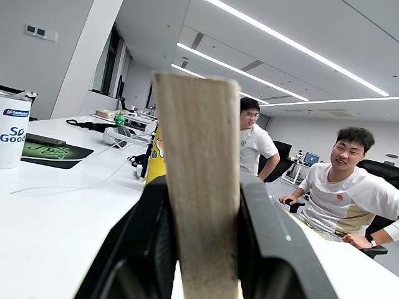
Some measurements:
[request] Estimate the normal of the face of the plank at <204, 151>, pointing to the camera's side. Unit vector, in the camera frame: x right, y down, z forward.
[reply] x=-0.03, y=0.12, z=-0.99
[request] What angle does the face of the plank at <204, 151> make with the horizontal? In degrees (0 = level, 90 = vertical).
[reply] 89°
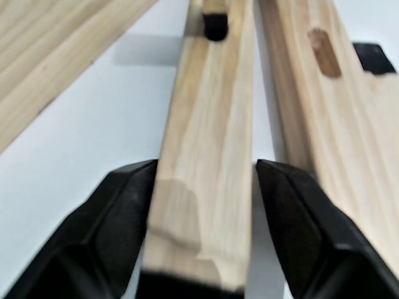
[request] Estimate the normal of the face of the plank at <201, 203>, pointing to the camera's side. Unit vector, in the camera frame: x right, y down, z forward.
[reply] x=-0.05, y=-0.43, z=-0.90
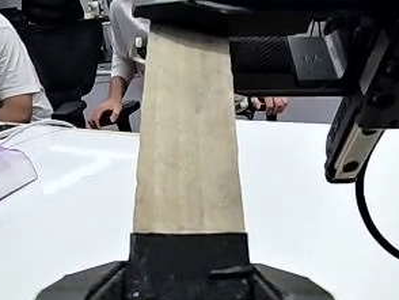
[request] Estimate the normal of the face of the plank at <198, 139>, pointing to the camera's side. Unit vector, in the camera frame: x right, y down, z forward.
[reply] x=0.10, y=-0.68, z=-0.72
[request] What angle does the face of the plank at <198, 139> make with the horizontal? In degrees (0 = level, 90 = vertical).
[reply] 31°
